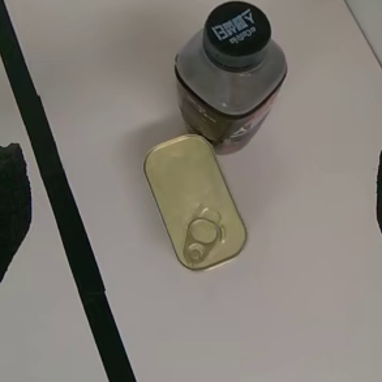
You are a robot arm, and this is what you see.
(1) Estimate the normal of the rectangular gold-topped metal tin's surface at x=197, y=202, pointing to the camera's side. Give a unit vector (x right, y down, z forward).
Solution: (-0.03, -0.17, -0.99)
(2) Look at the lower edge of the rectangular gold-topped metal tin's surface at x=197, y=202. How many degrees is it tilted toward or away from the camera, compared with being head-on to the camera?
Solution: Toward by 8°.
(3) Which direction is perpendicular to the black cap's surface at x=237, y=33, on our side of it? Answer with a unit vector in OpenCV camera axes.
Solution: (-0.01, -0.18, -0.98)
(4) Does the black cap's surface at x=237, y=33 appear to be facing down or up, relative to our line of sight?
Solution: Up.
